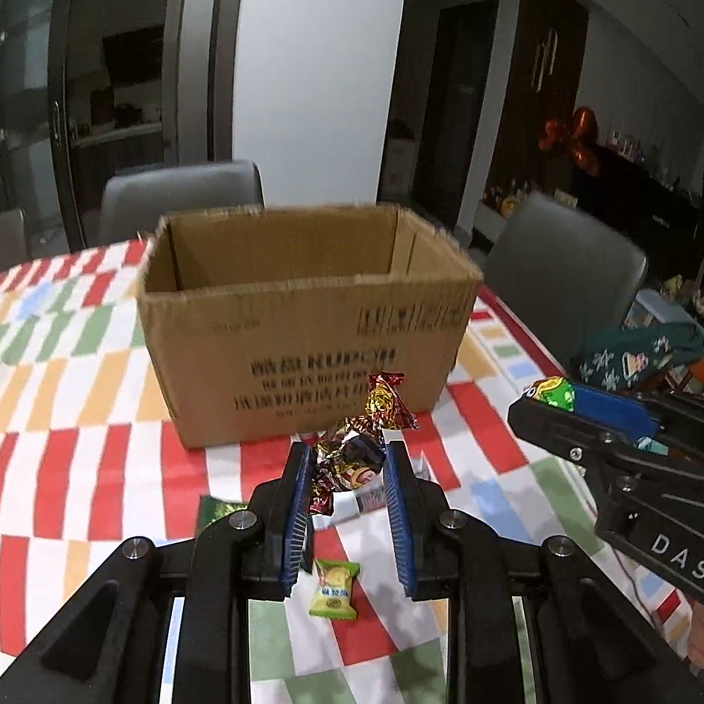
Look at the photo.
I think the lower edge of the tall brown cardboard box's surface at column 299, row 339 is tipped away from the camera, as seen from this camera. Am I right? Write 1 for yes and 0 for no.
1
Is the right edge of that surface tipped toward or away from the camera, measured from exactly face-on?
Away from the camera
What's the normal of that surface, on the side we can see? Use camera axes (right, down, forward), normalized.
x=0.28, y=0.66, z=-0.70
